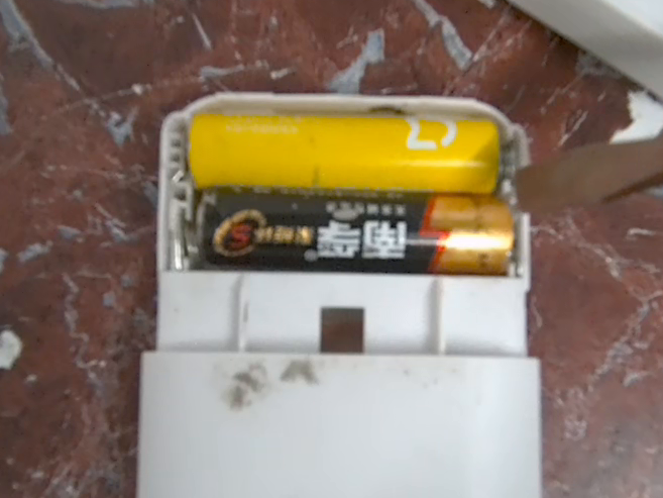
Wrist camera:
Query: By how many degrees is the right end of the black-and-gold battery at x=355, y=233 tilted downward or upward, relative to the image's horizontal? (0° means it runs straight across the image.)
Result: 1° downward
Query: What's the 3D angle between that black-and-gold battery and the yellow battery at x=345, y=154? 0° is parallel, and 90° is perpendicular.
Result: 1°
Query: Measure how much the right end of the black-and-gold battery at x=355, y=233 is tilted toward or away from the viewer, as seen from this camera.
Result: 2° away from the viewer
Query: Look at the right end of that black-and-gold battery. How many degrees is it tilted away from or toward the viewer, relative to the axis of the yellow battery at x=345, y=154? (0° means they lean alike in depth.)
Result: 1° away from the viewer
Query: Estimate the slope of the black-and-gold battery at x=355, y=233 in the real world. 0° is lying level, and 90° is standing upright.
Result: 2°
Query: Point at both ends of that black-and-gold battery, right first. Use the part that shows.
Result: x=514, y=237 and x=197, y=230
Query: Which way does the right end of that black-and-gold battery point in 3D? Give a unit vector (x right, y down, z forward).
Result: x=1.00, y=0.02, z=0.00
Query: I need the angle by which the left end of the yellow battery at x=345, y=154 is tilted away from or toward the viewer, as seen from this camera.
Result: 0°
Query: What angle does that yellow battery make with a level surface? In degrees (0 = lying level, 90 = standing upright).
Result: 3°
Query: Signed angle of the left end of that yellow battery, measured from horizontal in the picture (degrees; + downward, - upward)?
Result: -1
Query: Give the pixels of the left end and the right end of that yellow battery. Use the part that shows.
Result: x=189, y=151 and x=500, y=157
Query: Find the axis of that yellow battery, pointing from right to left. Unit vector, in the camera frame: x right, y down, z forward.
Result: x=-1.00, y=-0.02, z=0.02
